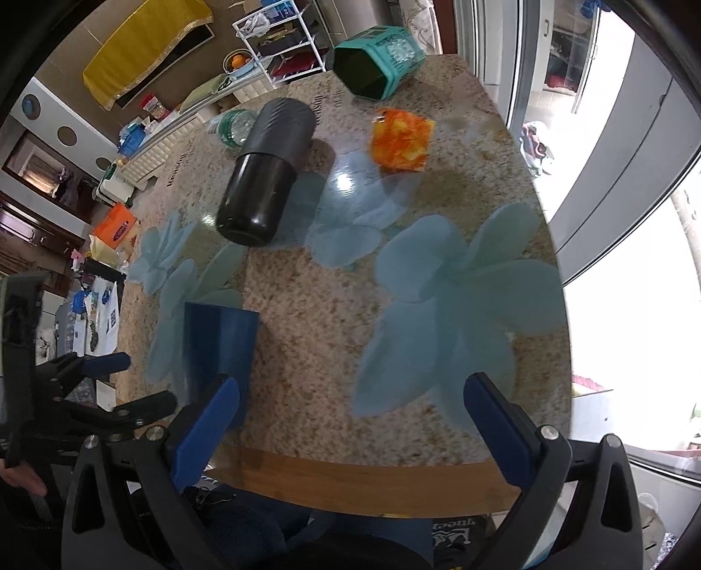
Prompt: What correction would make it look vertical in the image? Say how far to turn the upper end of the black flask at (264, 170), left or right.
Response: Turn it 21° left

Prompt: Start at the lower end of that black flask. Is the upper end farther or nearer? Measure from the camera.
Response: Farther

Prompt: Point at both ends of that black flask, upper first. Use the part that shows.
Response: (295, 99) and (240, 244)

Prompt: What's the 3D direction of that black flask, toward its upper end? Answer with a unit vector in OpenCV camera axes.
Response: [0.21, -0.97, 0.12]

